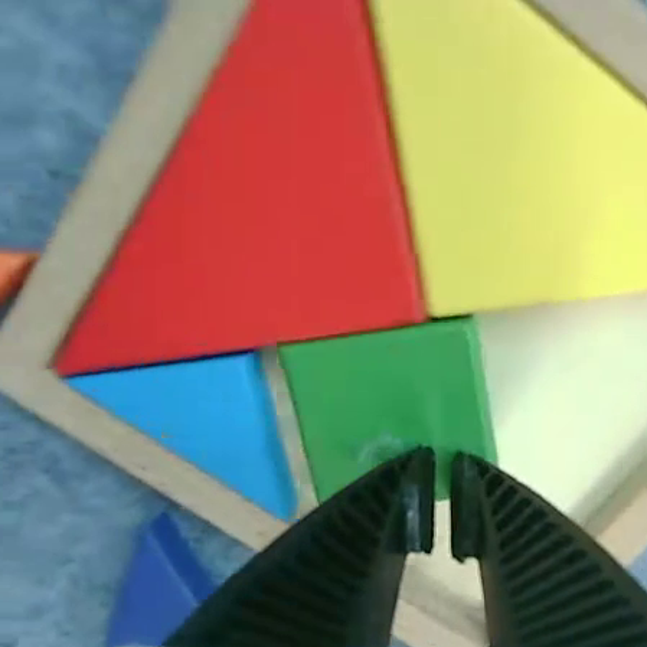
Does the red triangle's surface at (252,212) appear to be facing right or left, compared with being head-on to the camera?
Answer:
left
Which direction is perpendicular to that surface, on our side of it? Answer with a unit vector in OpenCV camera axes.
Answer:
[-0.25, 0.26, -0.93]
